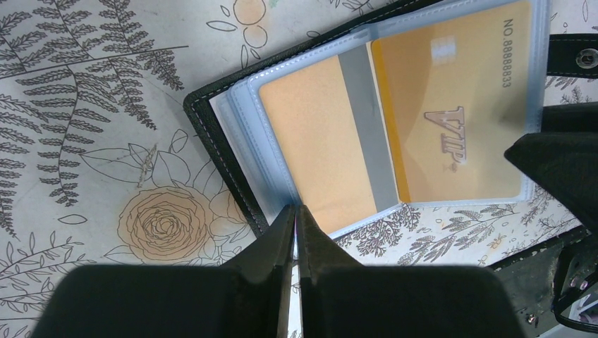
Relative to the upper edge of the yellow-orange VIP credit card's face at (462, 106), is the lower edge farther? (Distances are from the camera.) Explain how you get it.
Normal (right, down, forward): x=-0.32, y=0.48, z=-0.82
Result: yep

